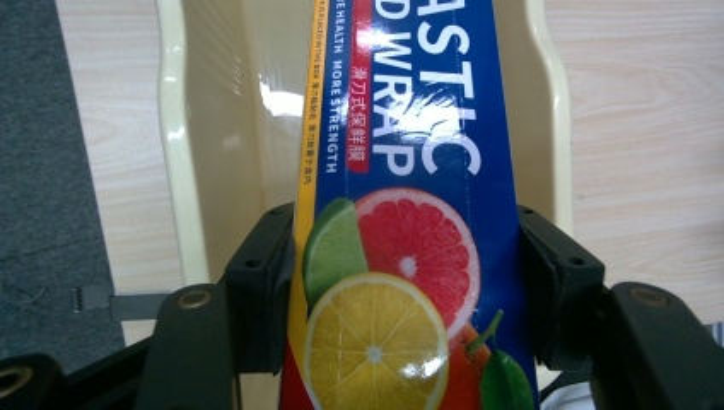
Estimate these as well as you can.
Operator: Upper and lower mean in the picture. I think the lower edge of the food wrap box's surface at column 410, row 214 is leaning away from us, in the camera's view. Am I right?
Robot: No.
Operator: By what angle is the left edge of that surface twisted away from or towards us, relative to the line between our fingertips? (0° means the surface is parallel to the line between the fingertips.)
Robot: Towards by 3°.
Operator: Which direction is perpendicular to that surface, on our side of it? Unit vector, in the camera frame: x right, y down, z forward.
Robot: [0.04, -0.32, -0.95]
